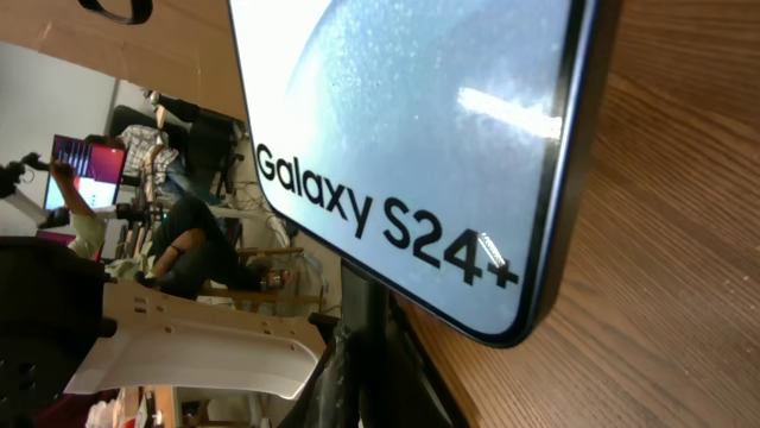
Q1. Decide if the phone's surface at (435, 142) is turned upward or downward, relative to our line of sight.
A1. Downward.

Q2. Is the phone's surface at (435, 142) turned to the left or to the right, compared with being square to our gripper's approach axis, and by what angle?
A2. To the left by 44 degrees.

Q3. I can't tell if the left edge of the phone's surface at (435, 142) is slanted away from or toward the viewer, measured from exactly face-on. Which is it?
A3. Away from the viewer.

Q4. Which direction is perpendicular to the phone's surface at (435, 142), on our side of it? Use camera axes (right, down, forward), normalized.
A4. [-0.70, 0.29, -0.66]

